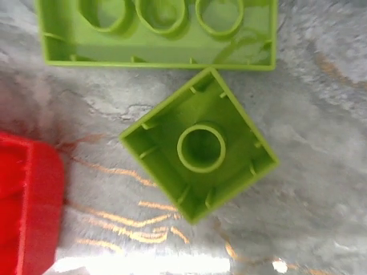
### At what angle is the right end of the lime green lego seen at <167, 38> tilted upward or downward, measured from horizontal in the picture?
1° upward

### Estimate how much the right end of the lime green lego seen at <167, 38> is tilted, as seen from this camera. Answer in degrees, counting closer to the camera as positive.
12

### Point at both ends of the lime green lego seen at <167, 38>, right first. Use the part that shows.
<276, 37> and <39, 40>

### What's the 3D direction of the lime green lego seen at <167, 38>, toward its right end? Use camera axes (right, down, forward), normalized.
x=0.98, y=-0.04, z=-0.18

